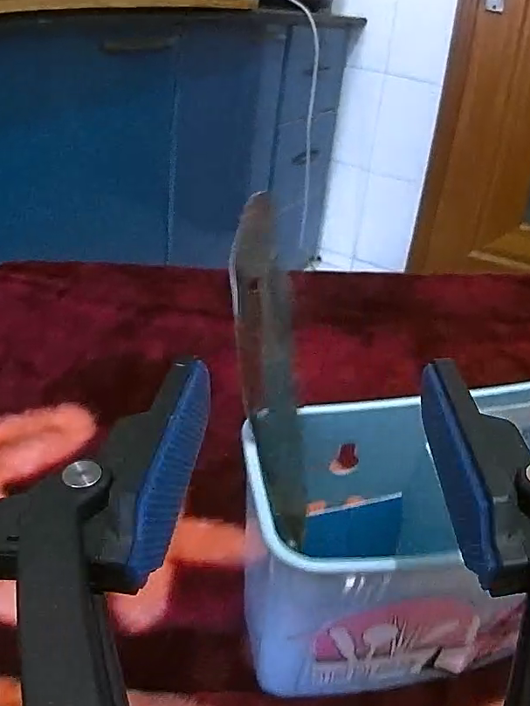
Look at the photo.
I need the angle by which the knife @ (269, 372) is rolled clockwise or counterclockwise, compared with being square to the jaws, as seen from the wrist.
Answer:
6 degrees counterclockwise
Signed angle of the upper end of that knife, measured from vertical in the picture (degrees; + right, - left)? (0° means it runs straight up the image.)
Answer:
-7
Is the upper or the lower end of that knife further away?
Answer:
the lower end
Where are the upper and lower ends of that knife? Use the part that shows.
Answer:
(249, 193) and (295, 548)
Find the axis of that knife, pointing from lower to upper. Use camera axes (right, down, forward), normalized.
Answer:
x=-0.11, y=-0.95, z=-0.30
